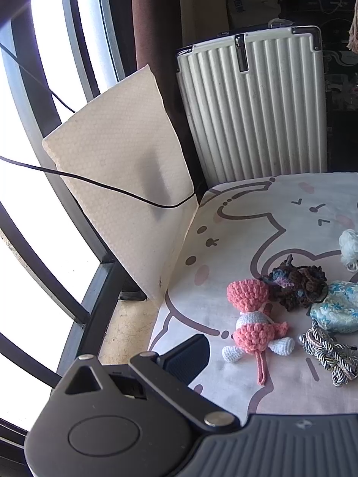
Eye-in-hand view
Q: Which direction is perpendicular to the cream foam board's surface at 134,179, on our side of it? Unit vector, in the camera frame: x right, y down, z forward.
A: x=0.88, y=-0.07, z=-0.48
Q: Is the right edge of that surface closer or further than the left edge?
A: Further
